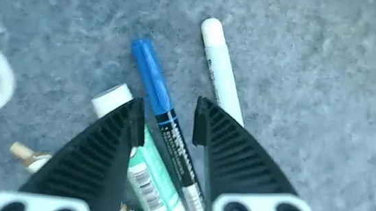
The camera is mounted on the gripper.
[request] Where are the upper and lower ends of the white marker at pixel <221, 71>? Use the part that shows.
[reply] <209, 18> and <235, 127>
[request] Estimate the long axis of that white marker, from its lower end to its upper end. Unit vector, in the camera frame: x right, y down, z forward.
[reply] (-0.22, -0.96, -0.15)
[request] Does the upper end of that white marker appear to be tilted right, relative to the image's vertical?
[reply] no
